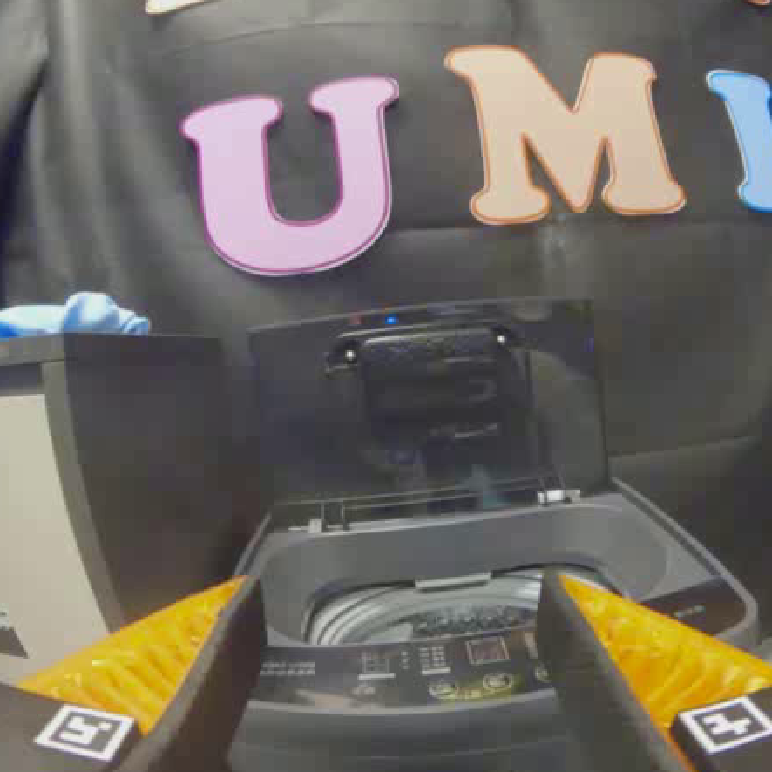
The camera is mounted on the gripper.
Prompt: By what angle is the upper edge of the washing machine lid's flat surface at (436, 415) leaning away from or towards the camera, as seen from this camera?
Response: towards the camera by 12 degrees

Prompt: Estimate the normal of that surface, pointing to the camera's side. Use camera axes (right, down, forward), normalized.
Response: (-0.04, 0.14, -0.99)

